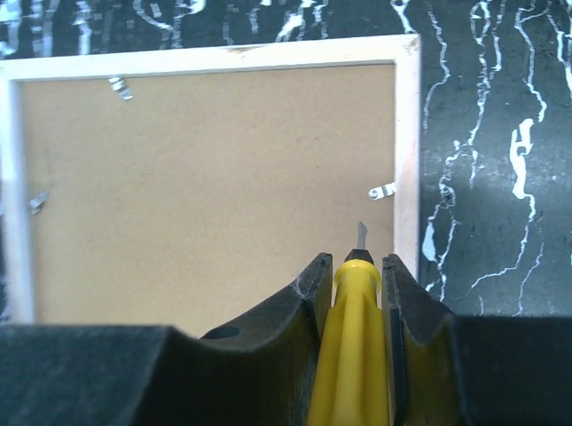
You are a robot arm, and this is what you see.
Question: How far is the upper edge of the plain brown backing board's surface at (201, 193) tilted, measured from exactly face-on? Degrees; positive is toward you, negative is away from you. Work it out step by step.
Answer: Normal (right, down, forward): (-0.40, 0.05, -0.92)
Result: 1

